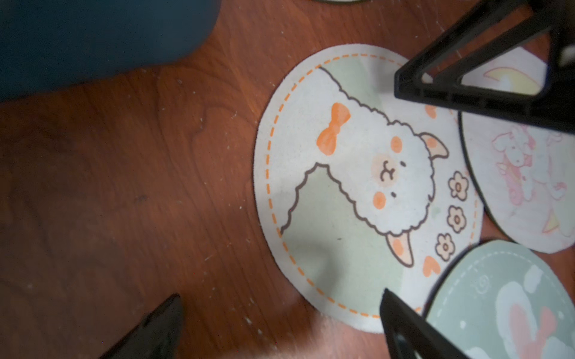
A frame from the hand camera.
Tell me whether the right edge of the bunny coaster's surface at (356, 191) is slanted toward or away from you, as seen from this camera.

Away from me

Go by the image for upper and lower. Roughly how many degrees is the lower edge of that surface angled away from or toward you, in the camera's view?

Toward me by 7°

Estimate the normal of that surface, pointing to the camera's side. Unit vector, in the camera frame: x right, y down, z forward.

x=0.27, y=-0.15, z=-0.95

